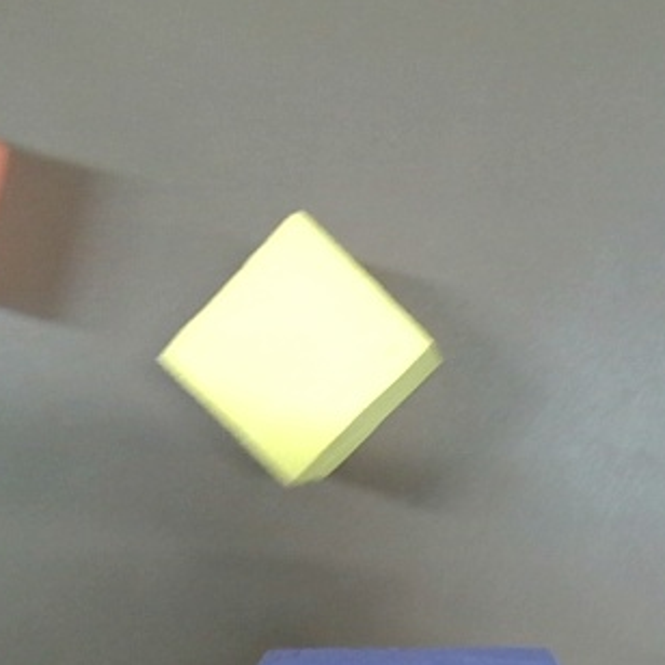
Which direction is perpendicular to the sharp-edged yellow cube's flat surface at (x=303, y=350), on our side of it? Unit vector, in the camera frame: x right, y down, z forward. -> [-0.18, -0.15, -0.97]
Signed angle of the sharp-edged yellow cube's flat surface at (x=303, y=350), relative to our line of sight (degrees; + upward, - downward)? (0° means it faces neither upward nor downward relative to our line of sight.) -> 7
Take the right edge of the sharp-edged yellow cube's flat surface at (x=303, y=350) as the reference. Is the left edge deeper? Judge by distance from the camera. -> Yes
